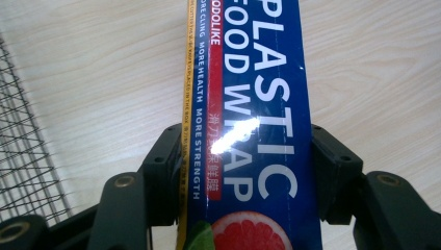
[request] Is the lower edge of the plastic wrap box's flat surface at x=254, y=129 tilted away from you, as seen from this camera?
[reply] nope
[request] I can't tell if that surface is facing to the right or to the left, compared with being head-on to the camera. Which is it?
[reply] to the right
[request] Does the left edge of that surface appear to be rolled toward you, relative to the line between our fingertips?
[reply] yep
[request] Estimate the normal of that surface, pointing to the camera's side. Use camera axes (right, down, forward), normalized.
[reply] (0.14, -0.29, -0.95)
